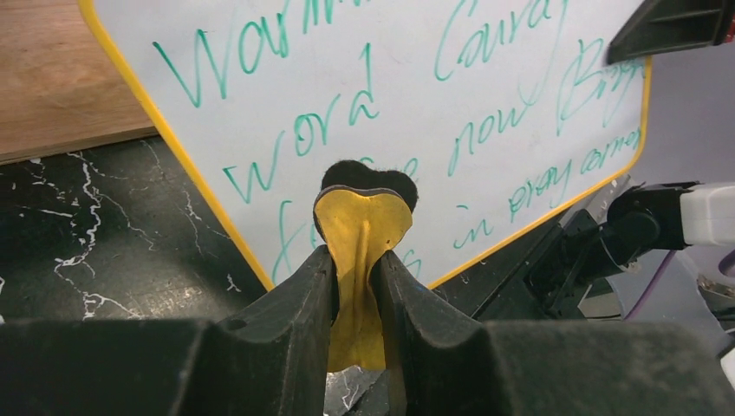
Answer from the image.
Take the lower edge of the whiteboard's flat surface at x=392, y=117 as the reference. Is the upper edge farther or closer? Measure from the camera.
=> Closer
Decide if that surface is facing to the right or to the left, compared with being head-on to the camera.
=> Right
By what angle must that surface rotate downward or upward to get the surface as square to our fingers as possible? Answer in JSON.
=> {"turn": "down", "degrees": 24}
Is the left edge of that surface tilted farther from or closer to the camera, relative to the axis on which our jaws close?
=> Closer
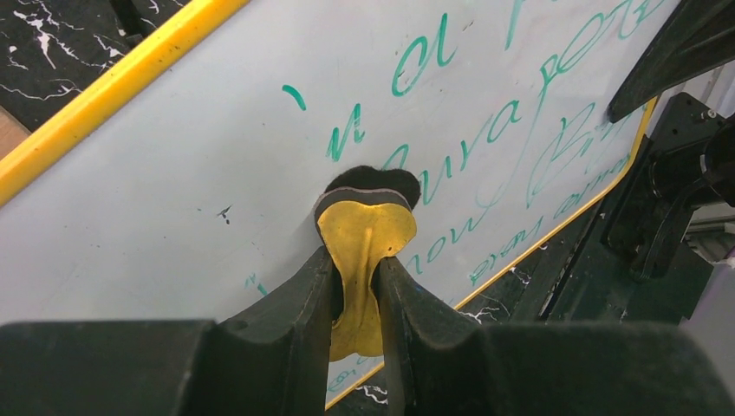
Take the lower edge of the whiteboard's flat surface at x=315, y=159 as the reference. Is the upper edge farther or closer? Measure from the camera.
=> Closer
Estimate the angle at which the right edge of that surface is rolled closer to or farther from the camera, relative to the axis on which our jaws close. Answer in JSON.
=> {"direction": "farther", "degrees": 27}
